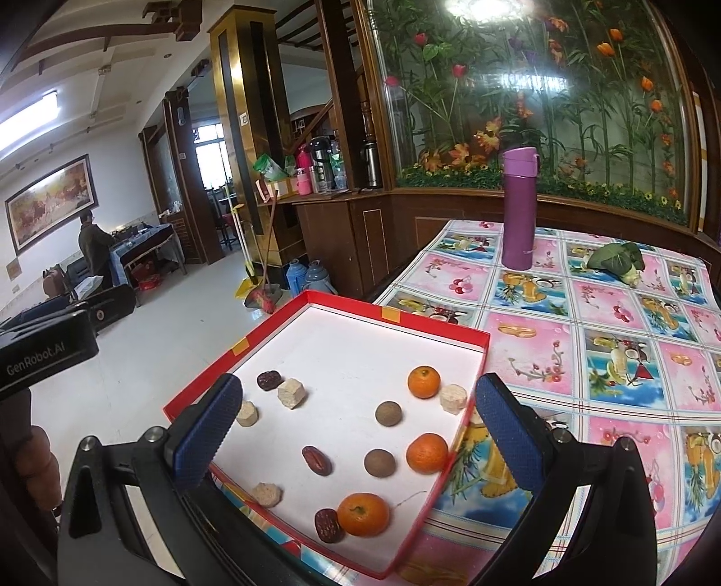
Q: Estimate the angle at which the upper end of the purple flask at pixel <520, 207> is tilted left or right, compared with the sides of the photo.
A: Right by 1 degree.
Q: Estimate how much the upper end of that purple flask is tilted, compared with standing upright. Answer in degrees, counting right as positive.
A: -4
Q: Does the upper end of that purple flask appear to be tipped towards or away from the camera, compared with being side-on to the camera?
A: Towards the camera.
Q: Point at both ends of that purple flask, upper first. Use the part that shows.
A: <518, 145> and <516, 270>
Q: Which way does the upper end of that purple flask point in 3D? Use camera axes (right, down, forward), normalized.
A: [-0.16, -0.86, -0.49]
